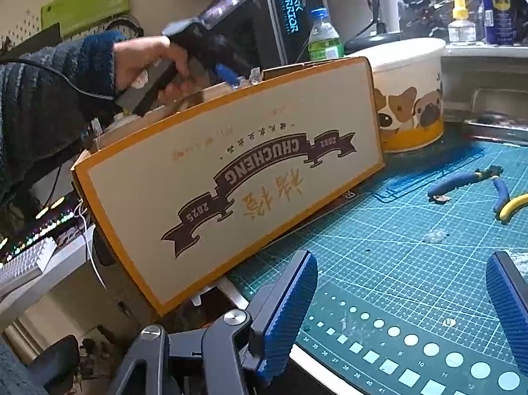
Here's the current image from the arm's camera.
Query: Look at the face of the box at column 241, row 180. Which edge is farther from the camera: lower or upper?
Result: The lower edge.
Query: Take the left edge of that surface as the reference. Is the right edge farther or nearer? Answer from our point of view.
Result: Farther.
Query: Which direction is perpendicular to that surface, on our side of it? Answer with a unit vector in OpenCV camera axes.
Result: (0.48, 0.23, -0.85)
